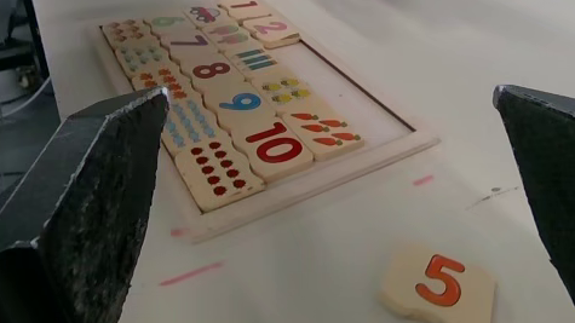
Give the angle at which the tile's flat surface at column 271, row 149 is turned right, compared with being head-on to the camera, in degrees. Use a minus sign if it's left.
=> 3
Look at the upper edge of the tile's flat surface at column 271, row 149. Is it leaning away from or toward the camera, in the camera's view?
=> away
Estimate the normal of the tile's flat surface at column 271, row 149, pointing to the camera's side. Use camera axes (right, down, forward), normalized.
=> (0.06, -0.73, -0.68)
